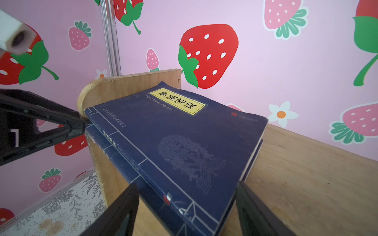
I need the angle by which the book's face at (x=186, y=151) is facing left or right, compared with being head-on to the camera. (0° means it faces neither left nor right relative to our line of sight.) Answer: right by 3 deg
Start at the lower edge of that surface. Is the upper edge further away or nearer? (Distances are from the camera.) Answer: further away
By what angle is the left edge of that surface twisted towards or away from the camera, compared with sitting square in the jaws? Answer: towards by 2 deg
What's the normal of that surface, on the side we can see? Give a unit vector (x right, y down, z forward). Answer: [0.04, -0.83, -0.55]
